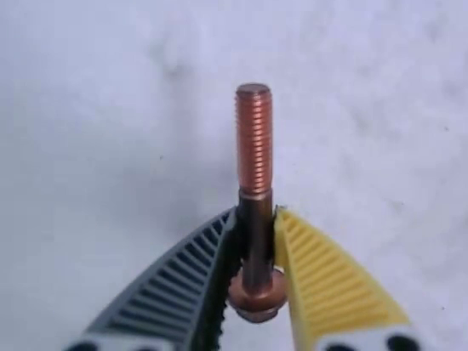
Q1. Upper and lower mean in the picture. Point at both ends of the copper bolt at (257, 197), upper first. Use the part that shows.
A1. (255, 83) and (259, 322)

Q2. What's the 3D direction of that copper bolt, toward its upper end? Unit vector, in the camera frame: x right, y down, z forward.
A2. (-0.04, -0.88, -0.47)

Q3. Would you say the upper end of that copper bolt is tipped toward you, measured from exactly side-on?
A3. yep

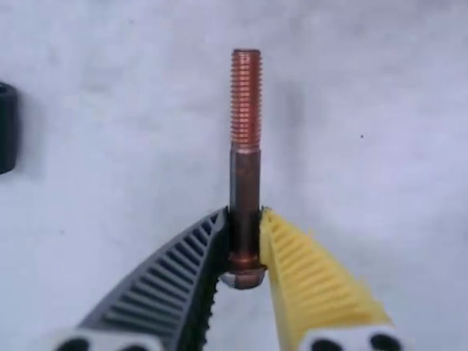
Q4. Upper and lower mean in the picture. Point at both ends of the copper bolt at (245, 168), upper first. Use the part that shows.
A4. (246, 49) and (244, 288)

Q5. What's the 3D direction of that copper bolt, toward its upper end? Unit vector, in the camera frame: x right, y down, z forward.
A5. (0.00, -0.97, -0.26)

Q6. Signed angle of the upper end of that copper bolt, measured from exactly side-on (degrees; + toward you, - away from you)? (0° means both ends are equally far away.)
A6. 15

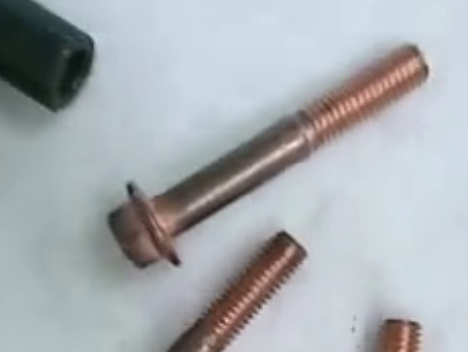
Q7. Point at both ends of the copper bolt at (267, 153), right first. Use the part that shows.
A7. (422, 56) and (120, 245)

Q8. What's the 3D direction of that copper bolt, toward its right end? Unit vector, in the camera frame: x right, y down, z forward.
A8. (0.85, -0.52, -0.06)

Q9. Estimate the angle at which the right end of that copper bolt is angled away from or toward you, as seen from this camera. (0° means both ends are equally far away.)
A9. toward by 1 deg

